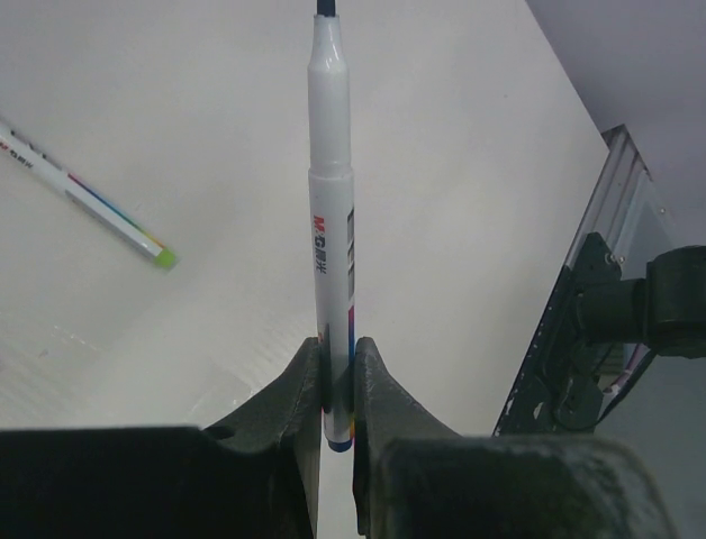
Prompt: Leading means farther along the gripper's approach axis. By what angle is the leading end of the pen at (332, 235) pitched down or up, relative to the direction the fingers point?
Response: 74° up

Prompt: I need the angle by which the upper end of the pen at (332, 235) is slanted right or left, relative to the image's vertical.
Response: 1° left

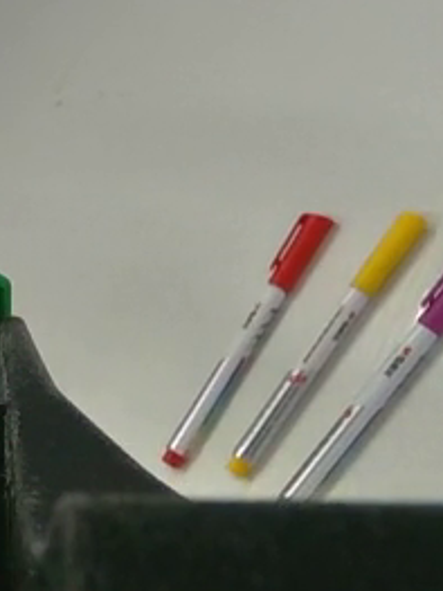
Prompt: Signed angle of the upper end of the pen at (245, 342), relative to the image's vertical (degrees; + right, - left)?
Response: 31

